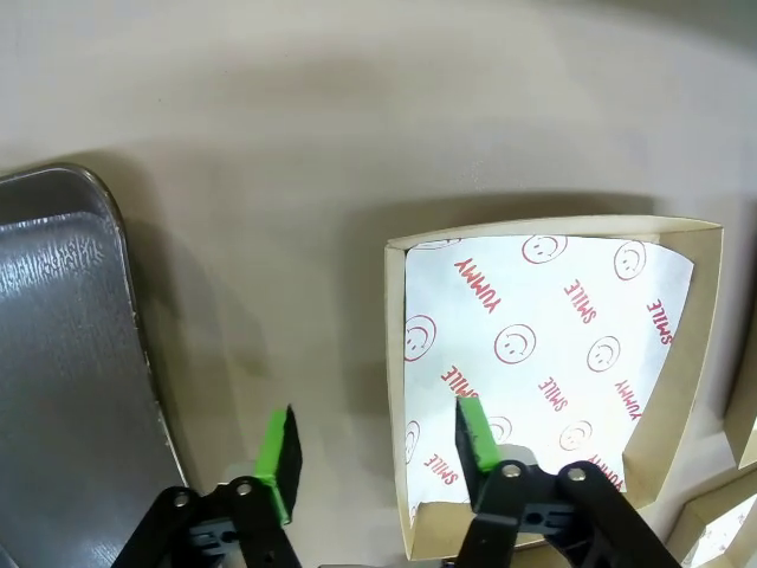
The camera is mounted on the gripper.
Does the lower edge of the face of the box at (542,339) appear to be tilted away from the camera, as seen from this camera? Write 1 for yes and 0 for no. 1
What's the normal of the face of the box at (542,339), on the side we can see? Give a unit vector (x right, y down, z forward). [0.04, 0.30, -0.95]
